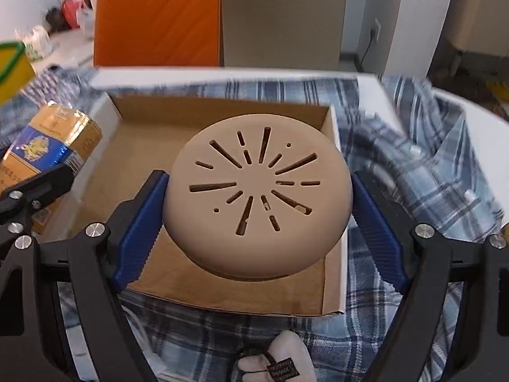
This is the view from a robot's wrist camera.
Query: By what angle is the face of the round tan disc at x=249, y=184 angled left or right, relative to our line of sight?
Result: 4° left
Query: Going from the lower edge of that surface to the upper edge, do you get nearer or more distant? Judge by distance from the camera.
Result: more distant
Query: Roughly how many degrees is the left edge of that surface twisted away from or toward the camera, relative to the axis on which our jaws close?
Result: 2° away
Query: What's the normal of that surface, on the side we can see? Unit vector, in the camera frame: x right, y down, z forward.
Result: x=-0.05, y=-0.52, z=-0.85
